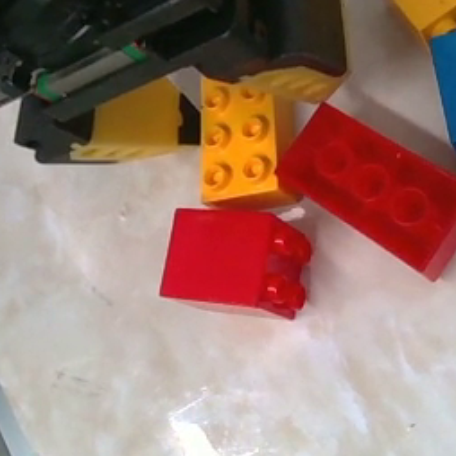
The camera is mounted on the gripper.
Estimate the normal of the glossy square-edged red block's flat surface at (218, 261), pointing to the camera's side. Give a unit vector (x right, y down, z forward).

x=-0.46, y=-0.23, z=-0.85

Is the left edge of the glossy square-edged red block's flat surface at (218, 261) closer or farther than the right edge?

Farther.

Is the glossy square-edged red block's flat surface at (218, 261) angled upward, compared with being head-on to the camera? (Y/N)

Y

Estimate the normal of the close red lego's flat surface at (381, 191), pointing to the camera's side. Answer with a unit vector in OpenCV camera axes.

x=-0.50, y=-0.21, z=-0.84

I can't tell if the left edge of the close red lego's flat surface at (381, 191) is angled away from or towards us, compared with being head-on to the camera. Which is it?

Away.

